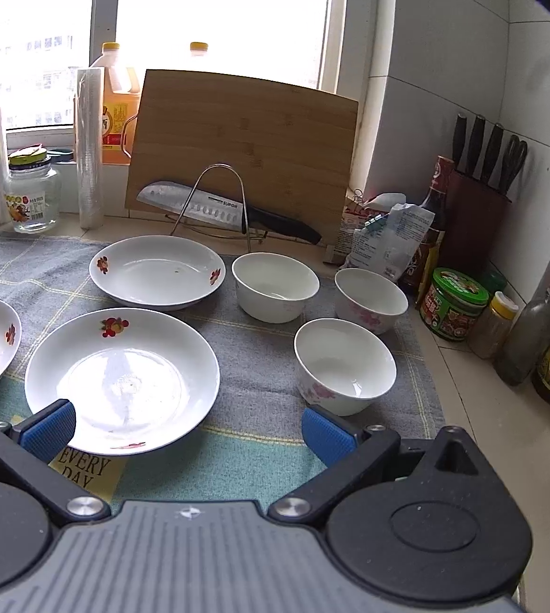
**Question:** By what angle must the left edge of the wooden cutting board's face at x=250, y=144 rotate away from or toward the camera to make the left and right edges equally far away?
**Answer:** Turn it 1° away from the camera.

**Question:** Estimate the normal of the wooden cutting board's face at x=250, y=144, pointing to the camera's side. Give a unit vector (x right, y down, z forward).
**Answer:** [0.07, 0.28, -0.96]

